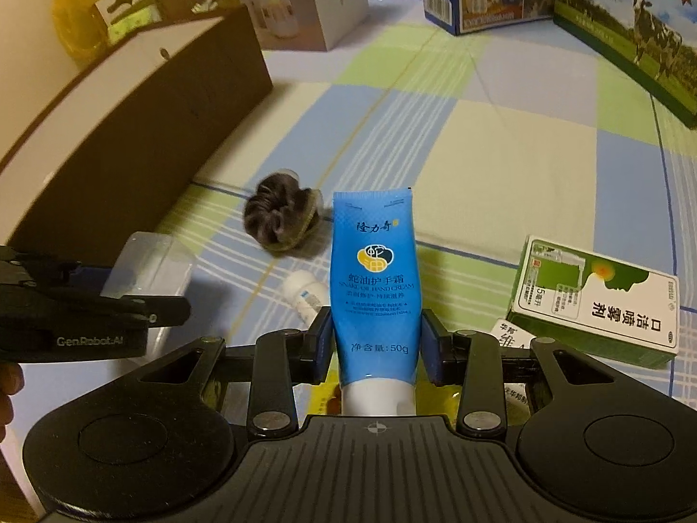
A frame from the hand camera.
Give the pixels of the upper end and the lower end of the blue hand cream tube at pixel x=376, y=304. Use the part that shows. x=372, y=190 and x=380, y=417
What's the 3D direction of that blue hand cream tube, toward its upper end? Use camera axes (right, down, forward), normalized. [0.02, -0.83, 0.56]
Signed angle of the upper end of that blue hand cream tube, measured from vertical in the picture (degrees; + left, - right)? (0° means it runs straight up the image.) 2
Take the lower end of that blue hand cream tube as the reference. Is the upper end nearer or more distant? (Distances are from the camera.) More distant.
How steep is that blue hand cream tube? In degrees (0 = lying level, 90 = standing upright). 4 degrees.
